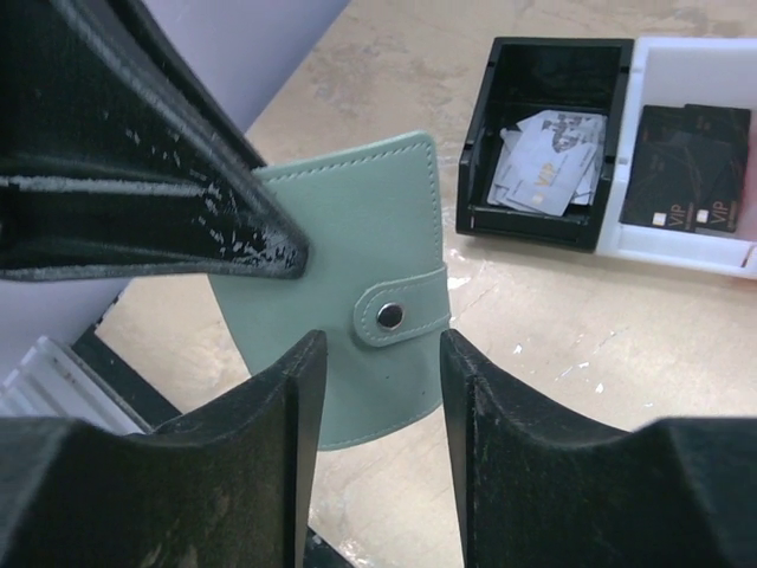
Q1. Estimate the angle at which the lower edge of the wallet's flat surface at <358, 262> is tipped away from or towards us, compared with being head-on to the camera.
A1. 25 deg away from us

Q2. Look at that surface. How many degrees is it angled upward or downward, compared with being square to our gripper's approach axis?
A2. 22 deg upward

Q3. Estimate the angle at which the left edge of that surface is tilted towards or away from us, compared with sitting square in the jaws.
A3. 16 deg towards us

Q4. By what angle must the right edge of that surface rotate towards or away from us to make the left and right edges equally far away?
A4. turn it 14 deg towards us

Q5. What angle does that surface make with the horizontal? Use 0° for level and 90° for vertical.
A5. 57 deg

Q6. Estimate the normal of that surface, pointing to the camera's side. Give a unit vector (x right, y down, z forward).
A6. [0.26, 0.45, -0.85]

